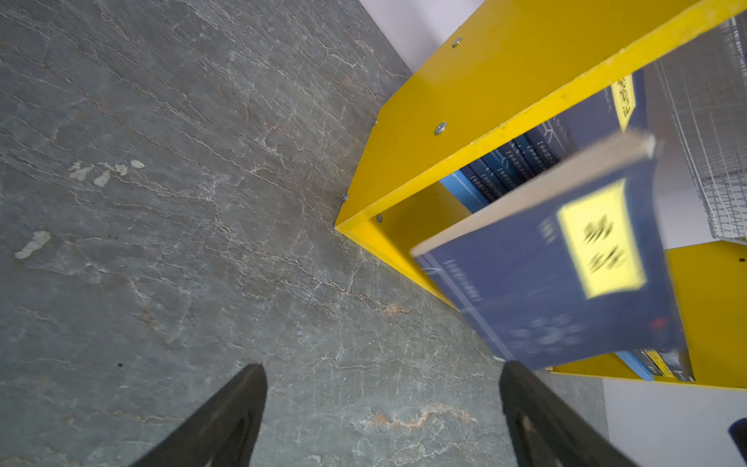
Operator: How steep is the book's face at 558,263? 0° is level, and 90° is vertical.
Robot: 77°
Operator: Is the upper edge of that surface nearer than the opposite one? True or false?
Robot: true
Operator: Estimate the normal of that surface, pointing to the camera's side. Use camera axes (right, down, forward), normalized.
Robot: (-0.22, 0.66, -0.72)
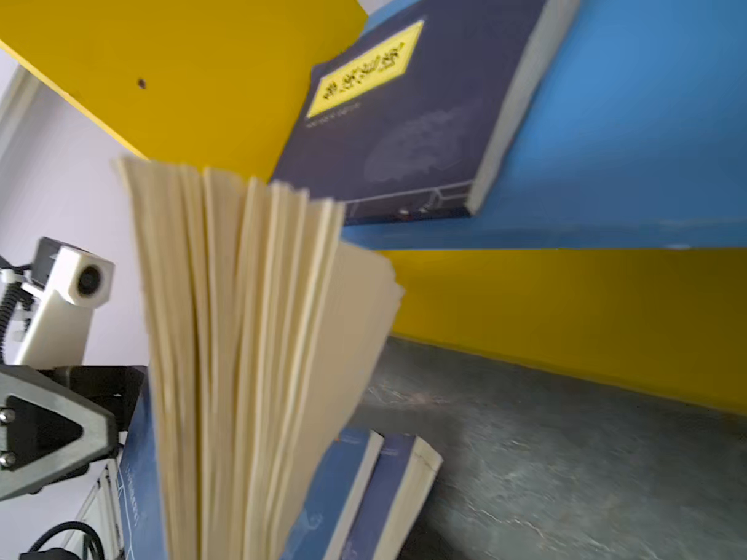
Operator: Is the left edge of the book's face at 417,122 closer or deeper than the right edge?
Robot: deeper
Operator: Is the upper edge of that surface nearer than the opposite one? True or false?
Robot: false
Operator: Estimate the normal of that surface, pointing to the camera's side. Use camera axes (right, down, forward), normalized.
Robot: (-0.61, -0.45, -0.66)
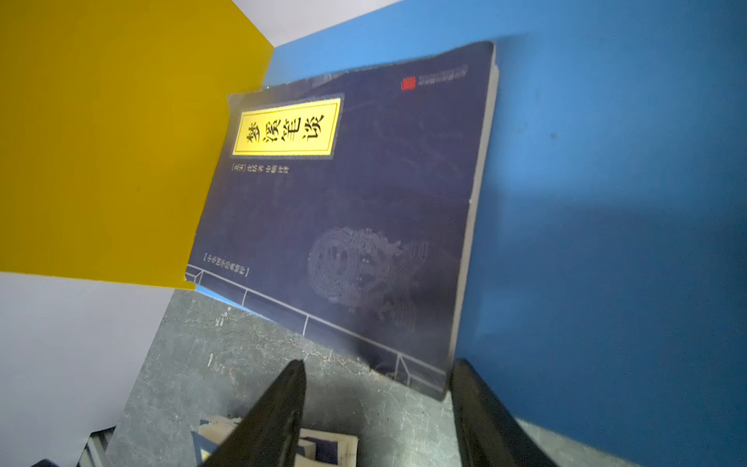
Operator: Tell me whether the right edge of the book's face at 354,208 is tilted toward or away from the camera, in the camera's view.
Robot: toward
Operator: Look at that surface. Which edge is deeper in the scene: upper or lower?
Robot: upper
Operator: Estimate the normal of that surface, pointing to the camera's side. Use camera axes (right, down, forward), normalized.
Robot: (-0.50, -0.20, -0.84)
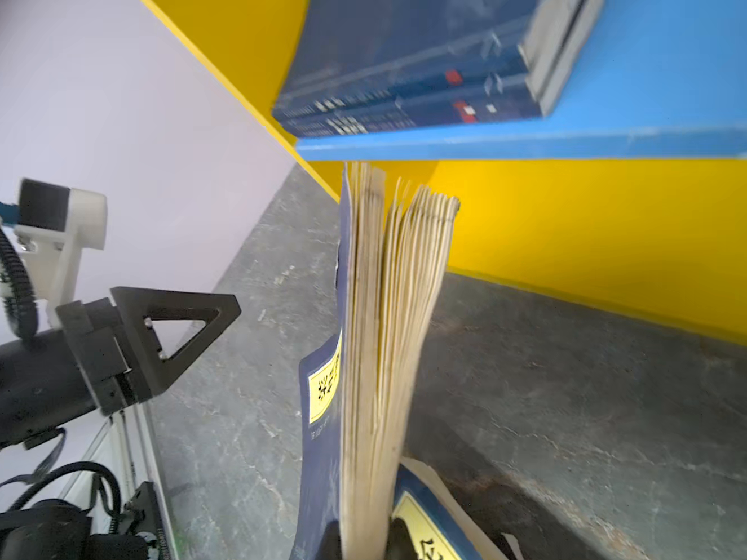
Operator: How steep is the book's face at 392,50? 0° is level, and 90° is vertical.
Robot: 11°
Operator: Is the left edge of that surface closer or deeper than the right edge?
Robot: deeper
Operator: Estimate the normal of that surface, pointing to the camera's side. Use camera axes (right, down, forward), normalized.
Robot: (-0.66, -0.32, -0.68)
